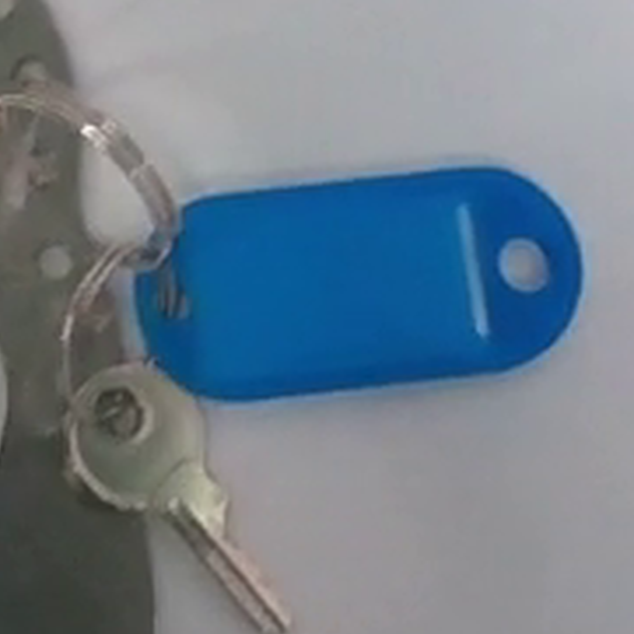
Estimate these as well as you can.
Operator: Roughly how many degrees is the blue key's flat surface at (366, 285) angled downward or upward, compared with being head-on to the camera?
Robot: 14 deg up
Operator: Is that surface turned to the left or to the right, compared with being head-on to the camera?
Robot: Right
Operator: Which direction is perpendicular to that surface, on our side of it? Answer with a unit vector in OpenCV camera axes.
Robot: [0.27, -0.21, -0.94]
